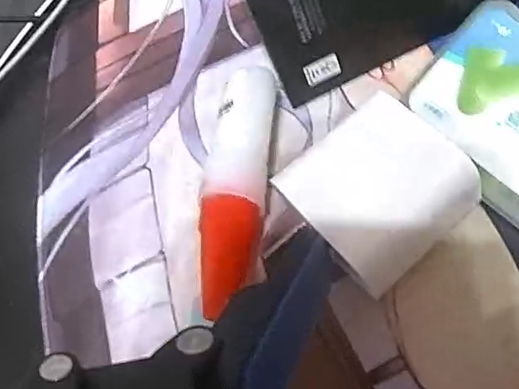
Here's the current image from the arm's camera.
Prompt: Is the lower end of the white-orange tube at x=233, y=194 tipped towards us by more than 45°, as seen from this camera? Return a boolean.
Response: False

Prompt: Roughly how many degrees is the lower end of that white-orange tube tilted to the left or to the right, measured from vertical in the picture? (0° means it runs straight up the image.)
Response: 8° left

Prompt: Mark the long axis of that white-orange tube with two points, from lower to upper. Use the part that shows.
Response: x=220, y=322 and x=257, y=66

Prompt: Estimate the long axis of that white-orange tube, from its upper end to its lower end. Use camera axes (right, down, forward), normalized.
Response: x=-0.13, y=0.91, z=-0.39

